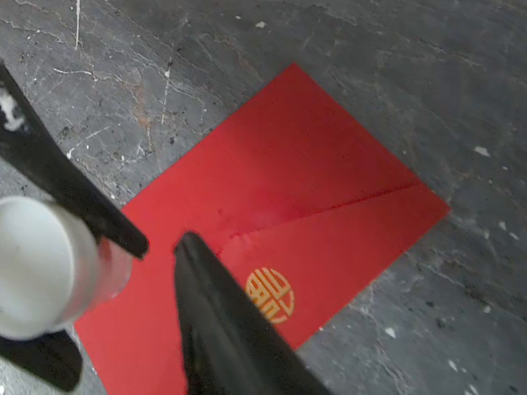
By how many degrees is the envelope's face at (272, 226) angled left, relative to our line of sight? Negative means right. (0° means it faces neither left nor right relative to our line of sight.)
-7

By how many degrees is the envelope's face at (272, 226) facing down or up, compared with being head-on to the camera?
6° up

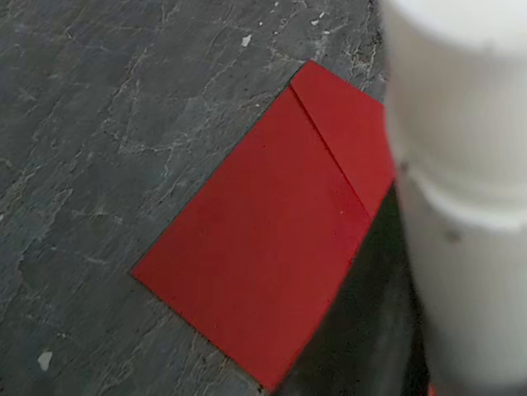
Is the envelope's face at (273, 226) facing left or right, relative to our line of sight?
left

